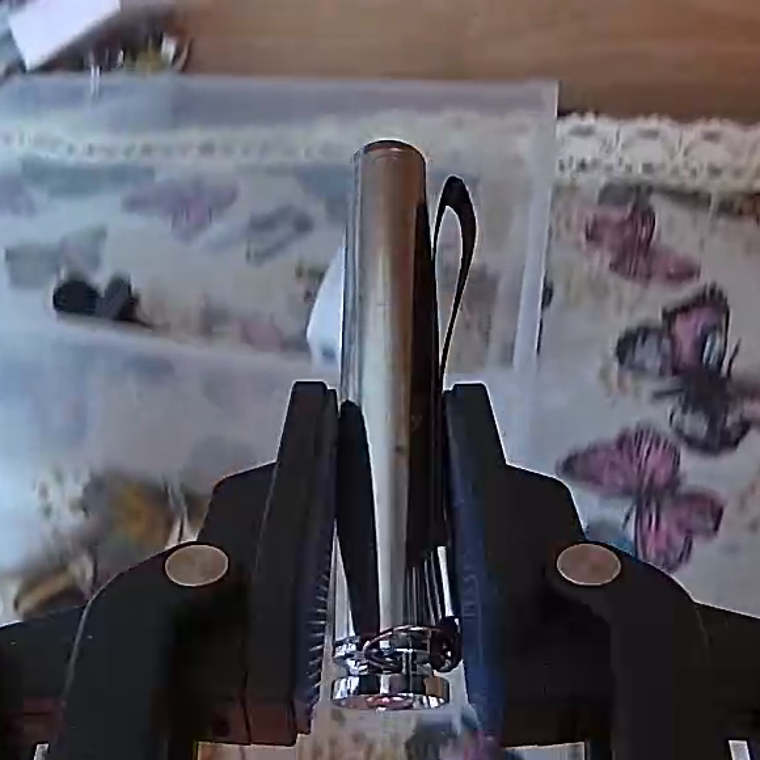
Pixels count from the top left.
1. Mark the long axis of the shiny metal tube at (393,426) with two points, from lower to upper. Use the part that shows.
(397,708) and (389,142)
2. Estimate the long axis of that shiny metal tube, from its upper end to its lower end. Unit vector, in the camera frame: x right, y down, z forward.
x=0.00, y=0.88, z=-0.48
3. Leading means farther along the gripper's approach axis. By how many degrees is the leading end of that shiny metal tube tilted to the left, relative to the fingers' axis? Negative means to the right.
0
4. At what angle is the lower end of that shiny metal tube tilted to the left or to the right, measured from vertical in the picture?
To the right by 1°.
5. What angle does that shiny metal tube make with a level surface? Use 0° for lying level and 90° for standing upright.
14°.
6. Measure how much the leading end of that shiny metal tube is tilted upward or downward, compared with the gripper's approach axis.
Upward by 35°.
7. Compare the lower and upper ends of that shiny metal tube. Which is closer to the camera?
The lower end.
